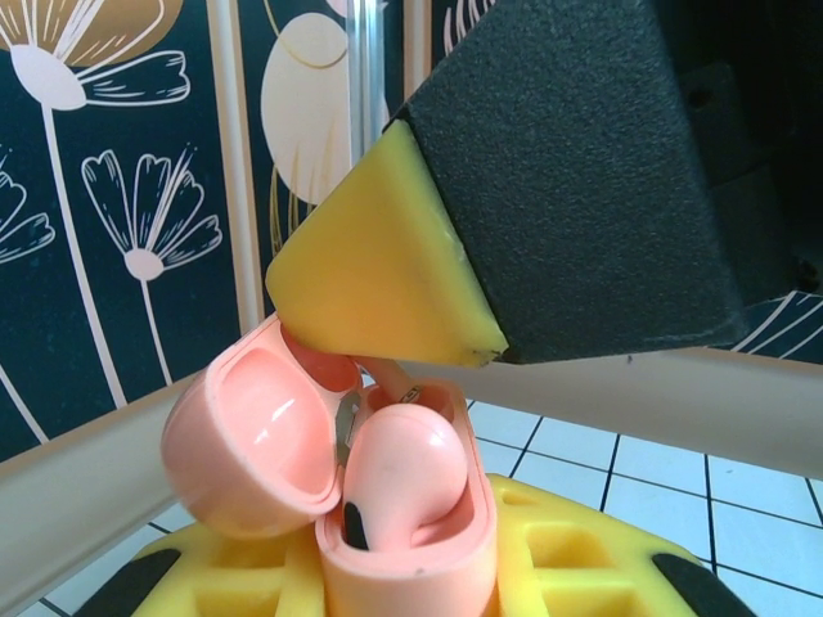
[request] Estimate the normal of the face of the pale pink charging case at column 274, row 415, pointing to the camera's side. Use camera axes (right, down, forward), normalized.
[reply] [0.75, -0.62, -0.23]
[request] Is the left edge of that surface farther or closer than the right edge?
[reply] closer
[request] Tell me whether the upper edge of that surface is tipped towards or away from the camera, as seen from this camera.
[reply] away from the camera
